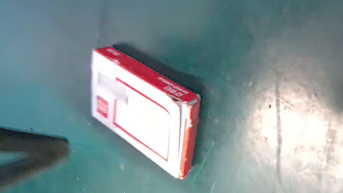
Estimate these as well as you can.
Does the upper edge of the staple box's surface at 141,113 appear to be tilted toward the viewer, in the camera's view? Yes
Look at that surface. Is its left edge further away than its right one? Yes
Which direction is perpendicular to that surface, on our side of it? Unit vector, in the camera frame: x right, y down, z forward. [-0.73, 0.25, -0.64]
